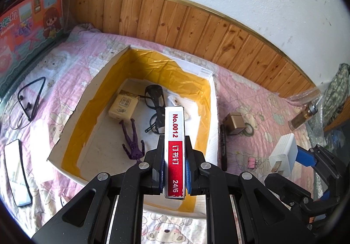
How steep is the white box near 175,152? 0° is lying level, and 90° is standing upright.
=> 7°
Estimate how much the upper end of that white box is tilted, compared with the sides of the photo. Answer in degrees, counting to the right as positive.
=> 0
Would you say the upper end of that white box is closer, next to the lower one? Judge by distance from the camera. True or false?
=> false
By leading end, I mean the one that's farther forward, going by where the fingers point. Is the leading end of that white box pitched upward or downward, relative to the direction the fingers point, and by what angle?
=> up by 43°
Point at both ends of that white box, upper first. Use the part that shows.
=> 175,106 and 175,199
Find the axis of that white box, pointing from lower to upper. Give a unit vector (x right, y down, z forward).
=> (0.00, -0.92, 0.39)
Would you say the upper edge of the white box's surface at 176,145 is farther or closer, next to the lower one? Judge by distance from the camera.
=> farther
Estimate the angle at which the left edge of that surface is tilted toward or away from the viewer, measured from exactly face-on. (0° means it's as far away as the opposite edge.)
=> away by 1°
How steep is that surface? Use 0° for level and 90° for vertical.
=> 19°
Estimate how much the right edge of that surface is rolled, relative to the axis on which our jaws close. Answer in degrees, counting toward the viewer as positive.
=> 3
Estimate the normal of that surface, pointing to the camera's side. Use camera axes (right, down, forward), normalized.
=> (-0.03, -0.40, -0.92)
